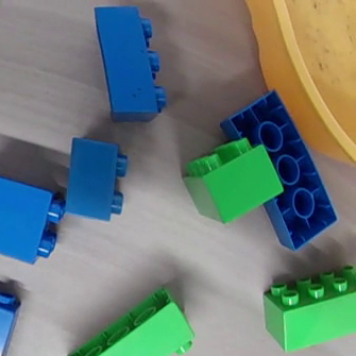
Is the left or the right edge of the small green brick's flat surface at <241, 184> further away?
right
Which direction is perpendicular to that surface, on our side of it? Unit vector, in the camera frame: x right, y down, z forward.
(0.16, 0.00, -0.99)
